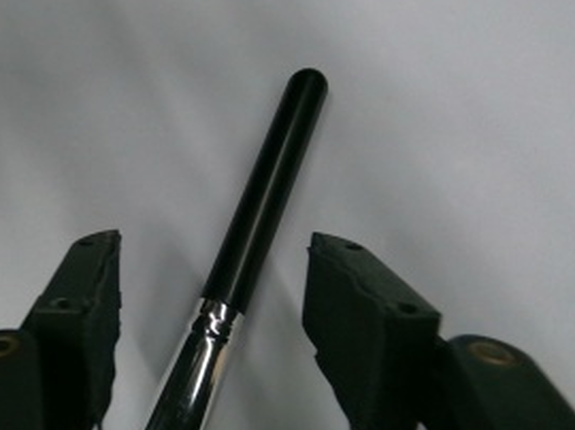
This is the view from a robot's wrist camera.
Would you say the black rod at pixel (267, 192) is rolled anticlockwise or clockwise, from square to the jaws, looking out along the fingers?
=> Clockwise.
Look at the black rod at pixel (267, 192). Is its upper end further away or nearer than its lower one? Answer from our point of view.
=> Further away.
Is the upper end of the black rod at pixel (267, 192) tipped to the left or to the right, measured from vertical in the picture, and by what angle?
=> 21 deg right.
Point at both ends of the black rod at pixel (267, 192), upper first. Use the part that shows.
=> (314, 69) and (224, 305)
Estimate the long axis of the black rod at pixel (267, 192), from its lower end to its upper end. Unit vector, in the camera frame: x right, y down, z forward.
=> x=0.30, y=-0.87, z=0.40
